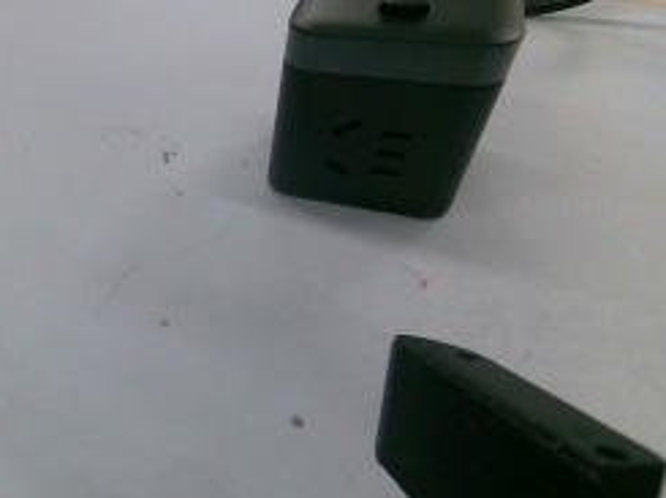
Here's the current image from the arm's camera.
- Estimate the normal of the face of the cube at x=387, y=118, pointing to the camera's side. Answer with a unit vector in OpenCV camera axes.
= (-0.14, 0.61, -0.78)
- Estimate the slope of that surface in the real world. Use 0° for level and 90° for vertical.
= 89°
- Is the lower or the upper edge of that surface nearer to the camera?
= upper
